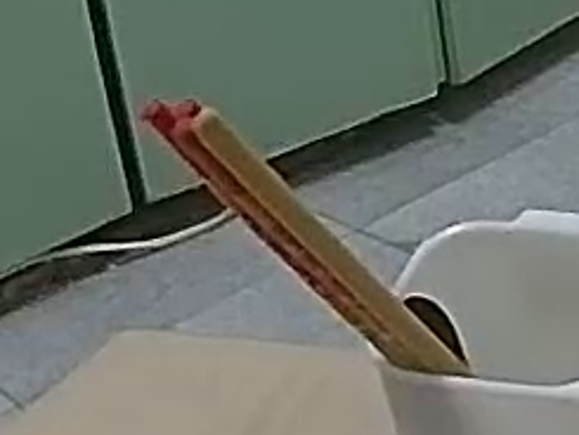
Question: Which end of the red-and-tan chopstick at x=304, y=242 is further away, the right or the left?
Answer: Right

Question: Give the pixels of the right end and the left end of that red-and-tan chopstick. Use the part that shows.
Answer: x=452, y=387 and x=159, y=95

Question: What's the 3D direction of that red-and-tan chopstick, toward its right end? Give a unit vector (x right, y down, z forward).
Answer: x=0.60, y=0.60, z=0.53

